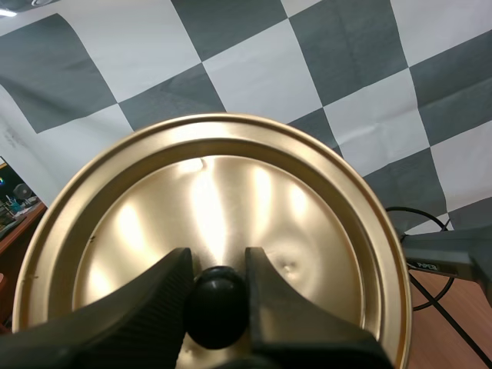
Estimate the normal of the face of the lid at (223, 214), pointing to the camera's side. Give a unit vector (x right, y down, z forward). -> (0.02, -0.17, -0.99)
